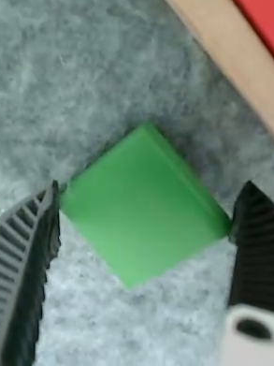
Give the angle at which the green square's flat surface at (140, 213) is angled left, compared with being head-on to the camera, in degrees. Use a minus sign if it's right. 3
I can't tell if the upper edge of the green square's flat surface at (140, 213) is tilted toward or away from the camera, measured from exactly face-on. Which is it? Toward the camera.
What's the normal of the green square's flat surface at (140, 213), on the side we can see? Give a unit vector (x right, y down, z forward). [-0.04, 0.54, -0.84]
